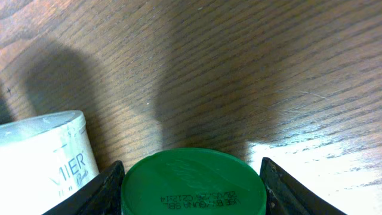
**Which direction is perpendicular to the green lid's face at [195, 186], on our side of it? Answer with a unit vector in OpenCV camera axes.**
(0.03, -0.72, -0.69)

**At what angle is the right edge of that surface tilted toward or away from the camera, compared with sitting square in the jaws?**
away by 1 degree

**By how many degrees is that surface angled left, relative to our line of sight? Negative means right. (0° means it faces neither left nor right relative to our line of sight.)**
-3

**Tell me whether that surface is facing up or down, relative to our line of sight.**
up

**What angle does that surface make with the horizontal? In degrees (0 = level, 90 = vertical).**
63 degrees

